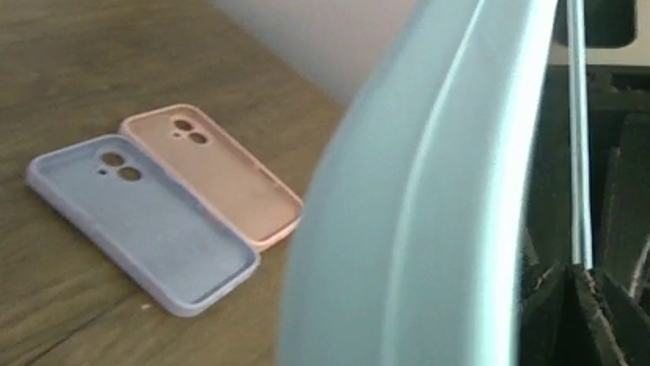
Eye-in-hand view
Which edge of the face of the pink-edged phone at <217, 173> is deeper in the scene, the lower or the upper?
upper

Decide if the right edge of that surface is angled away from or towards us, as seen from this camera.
away

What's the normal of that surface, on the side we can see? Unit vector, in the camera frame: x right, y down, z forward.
x=0.44, y=-0.69, z=-0.57

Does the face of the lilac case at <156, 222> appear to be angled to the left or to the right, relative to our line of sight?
right

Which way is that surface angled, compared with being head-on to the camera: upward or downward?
up

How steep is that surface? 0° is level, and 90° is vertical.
1°

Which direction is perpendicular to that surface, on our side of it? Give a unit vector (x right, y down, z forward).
x=0.44, y=-0.71, z=-0.55

